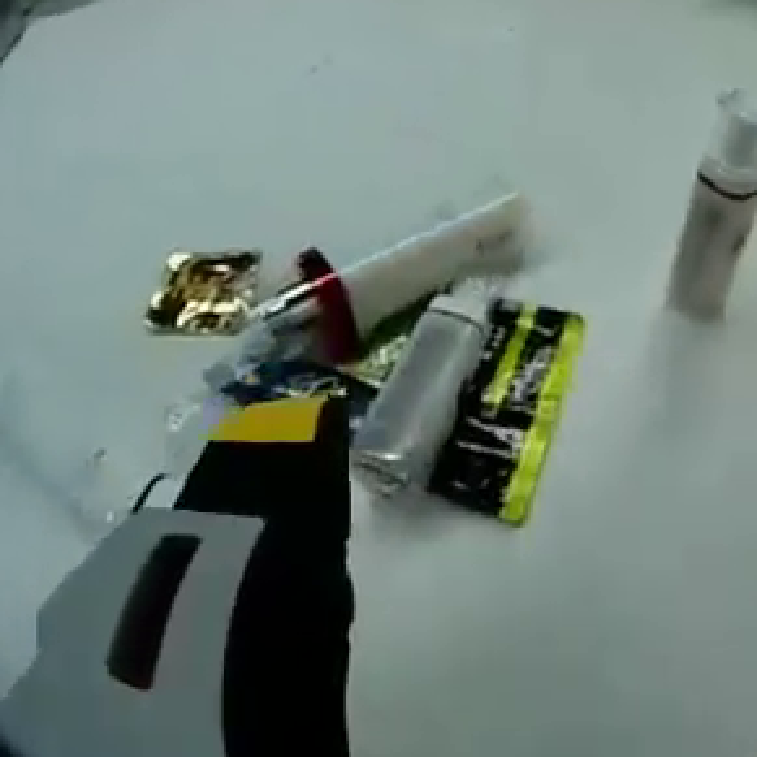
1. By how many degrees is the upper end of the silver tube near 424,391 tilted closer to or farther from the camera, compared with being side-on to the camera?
Farther by 32°.
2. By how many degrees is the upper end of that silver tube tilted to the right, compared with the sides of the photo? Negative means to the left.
25
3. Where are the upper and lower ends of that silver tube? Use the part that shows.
473,289 and 378,492
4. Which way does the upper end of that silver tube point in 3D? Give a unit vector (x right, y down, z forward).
(0.43, -0.75, 0.50)
